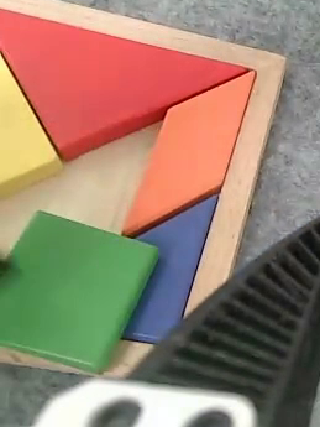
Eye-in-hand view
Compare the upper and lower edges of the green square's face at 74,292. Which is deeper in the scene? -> Upper
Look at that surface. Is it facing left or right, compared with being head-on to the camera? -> Left
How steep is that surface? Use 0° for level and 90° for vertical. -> 4 deg
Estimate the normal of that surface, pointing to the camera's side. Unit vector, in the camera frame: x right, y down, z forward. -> [-0.09, -0.43, -0.90]
